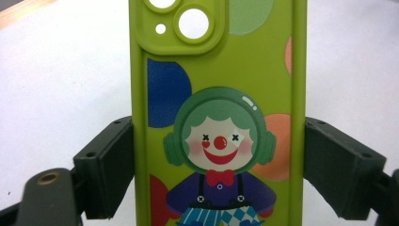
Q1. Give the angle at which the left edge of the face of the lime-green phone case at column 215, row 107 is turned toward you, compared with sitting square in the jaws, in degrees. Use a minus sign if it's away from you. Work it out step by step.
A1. Normal (right, down, forward): [-0.02, 0.08, -1.00]
Line between the fingertips: [1.00, 0.00, 0.00]
Result: -1

